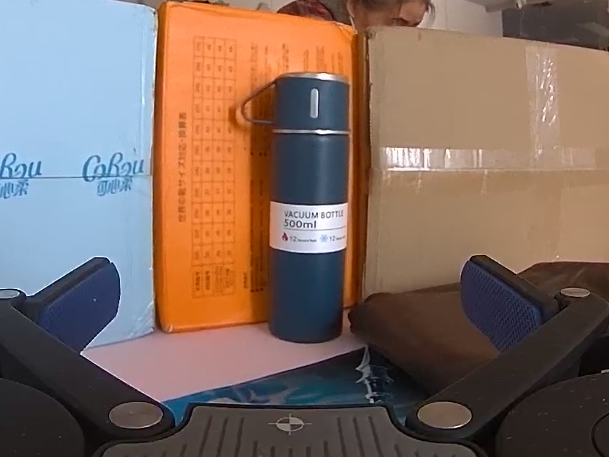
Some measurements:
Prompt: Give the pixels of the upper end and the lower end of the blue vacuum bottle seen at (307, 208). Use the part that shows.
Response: (310, 73) and (304, 342)

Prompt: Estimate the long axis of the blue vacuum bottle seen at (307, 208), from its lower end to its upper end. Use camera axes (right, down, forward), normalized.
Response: (0.02, -0.99, -0.17)

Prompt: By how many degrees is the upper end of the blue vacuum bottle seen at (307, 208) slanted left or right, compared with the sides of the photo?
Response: 1 degree right.

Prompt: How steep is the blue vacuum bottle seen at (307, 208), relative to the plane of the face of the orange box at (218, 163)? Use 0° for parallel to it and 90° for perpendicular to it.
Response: 2 degrees.

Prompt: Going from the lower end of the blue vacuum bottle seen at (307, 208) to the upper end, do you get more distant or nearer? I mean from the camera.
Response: Nearer.

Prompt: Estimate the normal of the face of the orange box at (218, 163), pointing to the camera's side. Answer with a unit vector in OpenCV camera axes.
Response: (0.50, 0.12, -0.86)

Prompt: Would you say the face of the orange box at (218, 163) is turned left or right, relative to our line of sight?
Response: Right.

